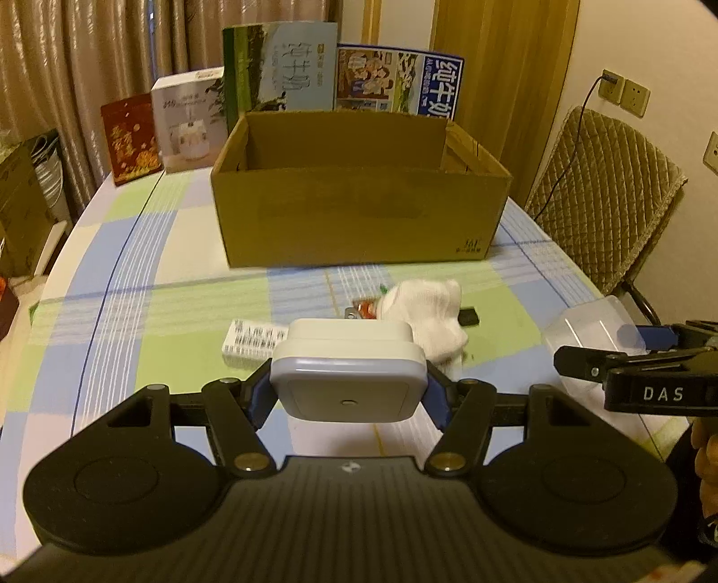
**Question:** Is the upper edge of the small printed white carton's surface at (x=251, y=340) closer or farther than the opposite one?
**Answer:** Farther

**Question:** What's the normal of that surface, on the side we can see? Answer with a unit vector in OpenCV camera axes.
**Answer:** x=0.07, y=-0.71, z=-0.70

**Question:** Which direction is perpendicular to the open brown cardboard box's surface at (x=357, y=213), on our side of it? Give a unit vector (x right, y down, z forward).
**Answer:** x=0.15, y=0.74, z=-0.66

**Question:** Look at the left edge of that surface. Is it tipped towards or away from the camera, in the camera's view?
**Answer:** Towards the camera

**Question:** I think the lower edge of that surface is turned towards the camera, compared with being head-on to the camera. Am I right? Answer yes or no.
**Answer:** No

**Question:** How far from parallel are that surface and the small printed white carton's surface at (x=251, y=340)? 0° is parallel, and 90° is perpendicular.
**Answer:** 87°

